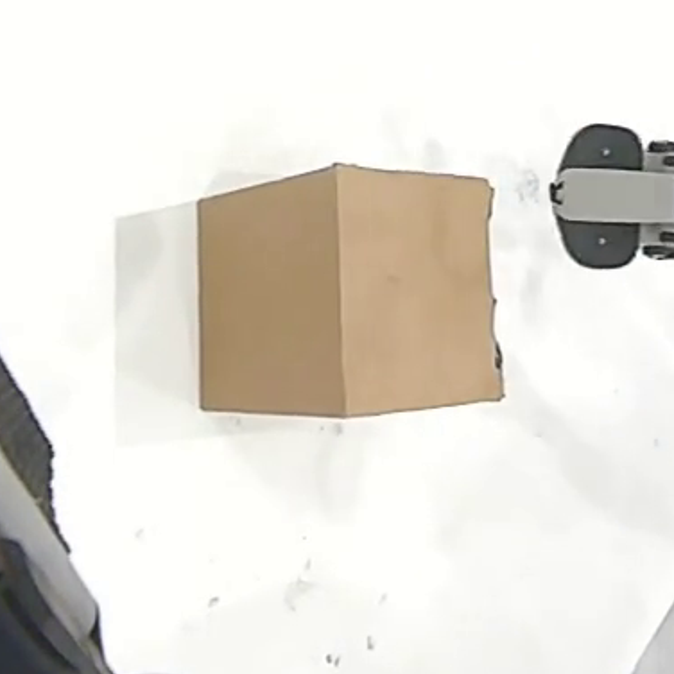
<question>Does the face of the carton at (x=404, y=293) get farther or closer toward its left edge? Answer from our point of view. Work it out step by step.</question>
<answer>Normal (right, down, forward): (0.61, 0.01, -0.79)
Result: closer</answer>
